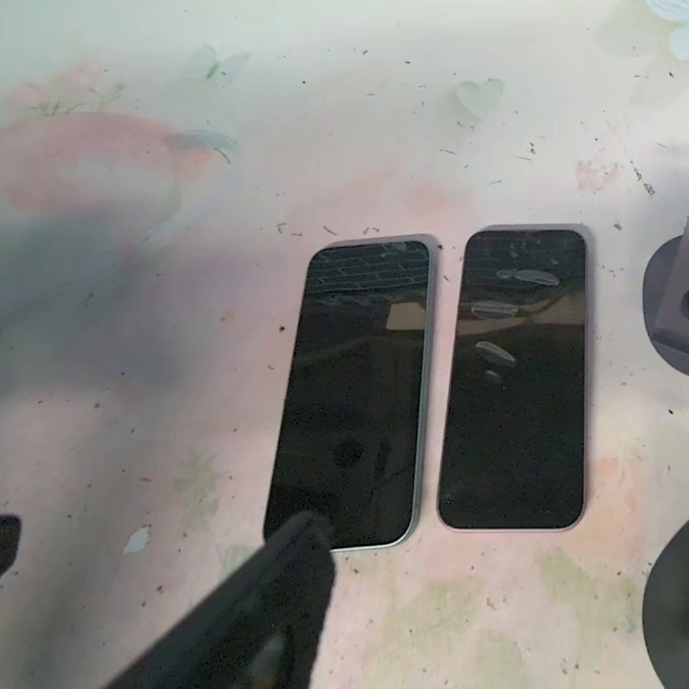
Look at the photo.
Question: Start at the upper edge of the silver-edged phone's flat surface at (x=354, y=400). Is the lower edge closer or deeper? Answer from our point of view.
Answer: Closer.

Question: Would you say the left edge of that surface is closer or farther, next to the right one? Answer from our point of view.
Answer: Farther.

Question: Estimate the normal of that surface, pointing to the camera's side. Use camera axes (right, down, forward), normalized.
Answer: x=-0.37, y=-0.30, z=-0.88

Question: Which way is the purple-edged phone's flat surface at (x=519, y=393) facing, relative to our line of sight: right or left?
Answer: Left.

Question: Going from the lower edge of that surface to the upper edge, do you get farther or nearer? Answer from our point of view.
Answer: Farther.

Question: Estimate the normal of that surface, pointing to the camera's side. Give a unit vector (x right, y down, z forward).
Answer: x=-0.40, y=-0.30, z=-0.87

